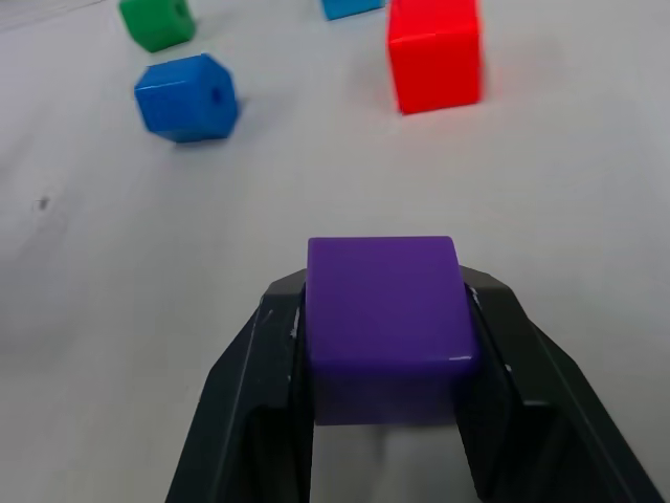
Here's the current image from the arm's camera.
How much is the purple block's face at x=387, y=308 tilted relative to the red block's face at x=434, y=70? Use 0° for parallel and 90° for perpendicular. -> 86°
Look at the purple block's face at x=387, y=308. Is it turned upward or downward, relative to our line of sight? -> up
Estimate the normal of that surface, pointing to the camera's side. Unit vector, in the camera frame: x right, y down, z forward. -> x=-0.03, y=-0.54, z=-0.84
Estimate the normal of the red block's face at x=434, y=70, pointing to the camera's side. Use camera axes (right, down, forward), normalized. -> x=-0.11, y=0.80, z=-0.59
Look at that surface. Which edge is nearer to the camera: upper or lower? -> upper
